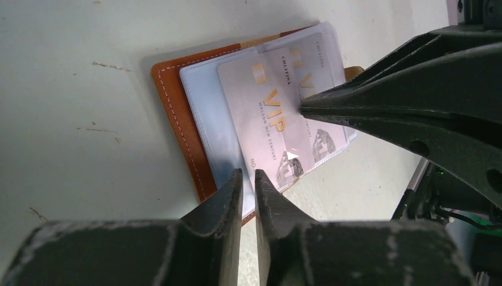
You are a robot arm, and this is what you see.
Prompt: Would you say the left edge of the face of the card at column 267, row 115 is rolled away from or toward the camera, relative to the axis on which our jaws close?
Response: toward

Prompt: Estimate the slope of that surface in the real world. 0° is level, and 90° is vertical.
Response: 5 degrees

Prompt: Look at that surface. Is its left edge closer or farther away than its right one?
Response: closer

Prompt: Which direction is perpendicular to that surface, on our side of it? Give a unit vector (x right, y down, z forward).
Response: [0.59, 0.07, -0.80]

